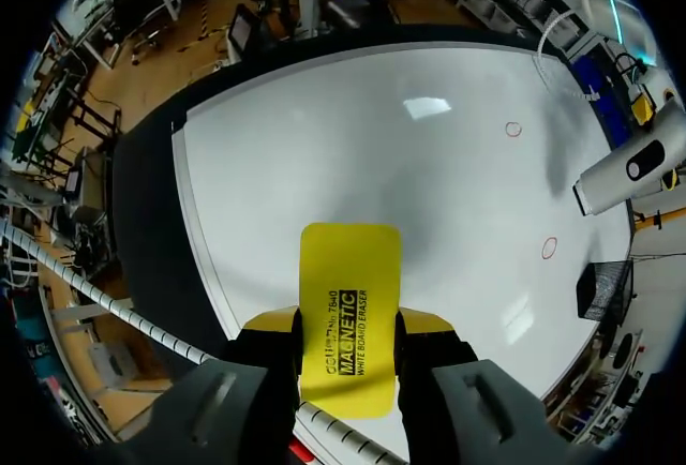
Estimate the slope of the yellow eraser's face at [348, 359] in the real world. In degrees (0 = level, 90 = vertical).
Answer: 4 deg.
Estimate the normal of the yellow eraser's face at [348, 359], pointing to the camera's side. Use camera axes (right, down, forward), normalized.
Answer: (-0.01, -0.12, -0.99)
